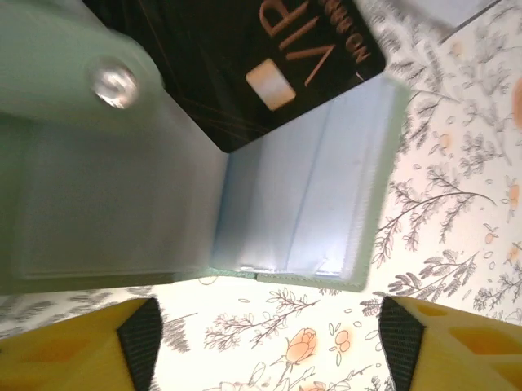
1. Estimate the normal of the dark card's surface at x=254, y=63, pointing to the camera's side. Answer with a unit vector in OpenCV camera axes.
[-0.27, 0.68, -0.68]
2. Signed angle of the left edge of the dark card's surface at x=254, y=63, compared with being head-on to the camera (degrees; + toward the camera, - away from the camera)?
-18
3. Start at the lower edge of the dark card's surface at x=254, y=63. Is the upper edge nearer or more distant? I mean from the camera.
nearer
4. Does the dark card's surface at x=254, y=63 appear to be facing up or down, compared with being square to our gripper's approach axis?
down
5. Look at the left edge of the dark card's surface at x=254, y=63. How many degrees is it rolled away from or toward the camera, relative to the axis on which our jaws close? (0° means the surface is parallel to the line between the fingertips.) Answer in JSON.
{"direction": "away", "degrees": 16}
